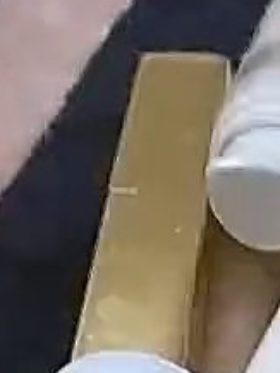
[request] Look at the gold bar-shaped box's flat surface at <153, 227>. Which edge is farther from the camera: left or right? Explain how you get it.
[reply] Normal (right, down, forward): x=-0.13, y=-0.72, z=-0.69
Result: Left
